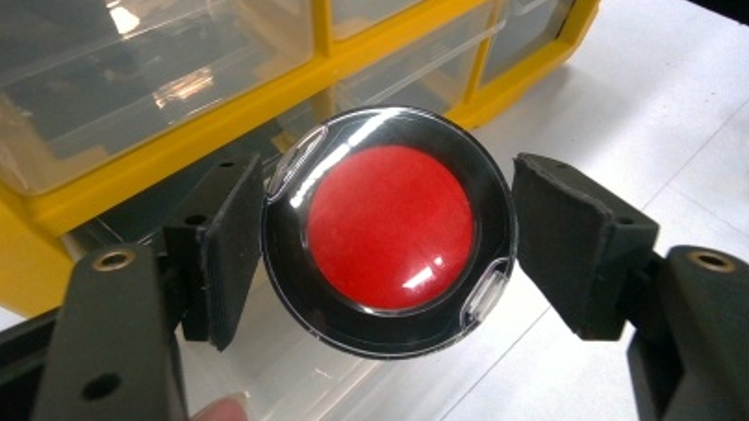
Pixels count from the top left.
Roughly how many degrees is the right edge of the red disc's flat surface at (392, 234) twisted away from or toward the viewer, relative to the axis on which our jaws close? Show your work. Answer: Normal (right, down, forward): [0.06, -0.16, -0.98]
Line between the fingertips: [1.00, 0.00, 0.03]
Result: away from the viewer by 1 deg
